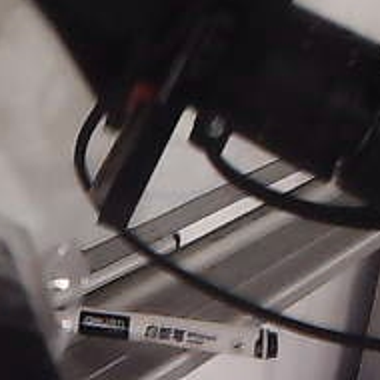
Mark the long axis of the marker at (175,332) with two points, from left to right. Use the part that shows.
(77,320) and (277,345)

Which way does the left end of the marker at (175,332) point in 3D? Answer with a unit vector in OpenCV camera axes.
x=-1.00, y=-0.07, z=0.02

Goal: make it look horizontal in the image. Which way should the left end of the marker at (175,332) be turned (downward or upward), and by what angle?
turn it downward by 7°

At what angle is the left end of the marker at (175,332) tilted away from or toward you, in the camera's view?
away from me by 2°

